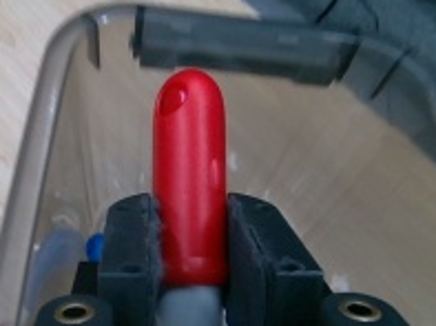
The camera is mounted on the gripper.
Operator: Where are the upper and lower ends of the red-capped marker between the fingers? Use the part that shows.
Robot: (189, 70) and (195, 287)
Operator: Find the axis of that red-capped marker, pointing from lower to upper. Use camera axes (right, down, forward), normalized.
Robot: (-0.05, -0.93, 0.36)
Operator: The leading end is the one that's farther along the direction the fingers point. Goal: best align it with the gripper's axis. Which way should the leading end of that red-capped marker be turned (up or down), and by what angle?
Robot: Turn it down by 55 deg.
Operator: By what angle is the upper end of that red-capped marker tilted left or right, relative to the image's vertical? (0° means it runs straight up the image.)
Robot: Left by 2 deg.
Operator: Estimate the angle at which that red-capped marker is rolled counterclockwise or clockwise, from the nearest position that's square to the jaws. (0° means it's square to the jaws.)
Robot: 0 deg.
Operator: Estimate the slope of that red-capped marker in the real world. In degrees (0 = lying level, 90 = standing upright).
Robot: 12 deg.
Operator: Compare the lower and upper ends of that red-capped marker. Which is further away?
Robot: Upper.
